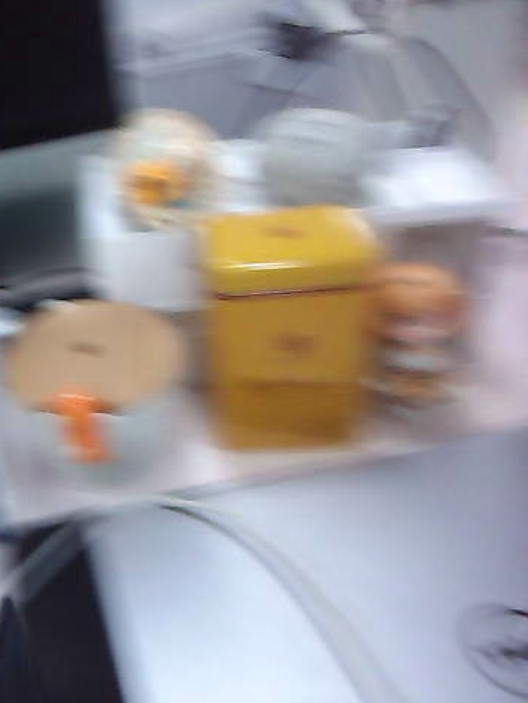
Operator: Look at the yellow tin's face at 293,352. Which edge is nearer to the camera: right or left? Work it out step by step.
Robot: Normal (right, down, forward): (0.14, 0.61, -0.78)
Result: Left.
